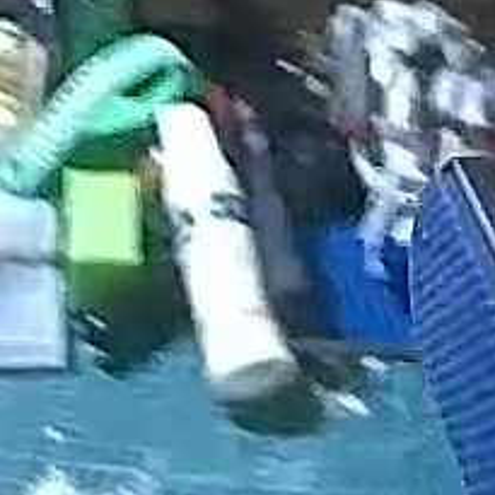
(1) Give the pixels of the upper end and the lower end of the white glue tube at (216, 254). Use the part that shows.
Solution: (176, 103) and (254, 404)
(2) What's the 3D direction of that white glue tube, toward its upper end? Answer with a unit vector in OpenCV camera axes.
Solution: [-0.22, -0.79, 0.56]
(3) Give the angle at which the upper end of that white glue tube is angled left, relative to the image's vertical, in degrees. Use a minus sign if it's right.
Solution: 15
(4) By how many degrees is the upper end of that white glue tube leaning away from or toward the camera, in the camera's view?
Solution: 35° away from the camera
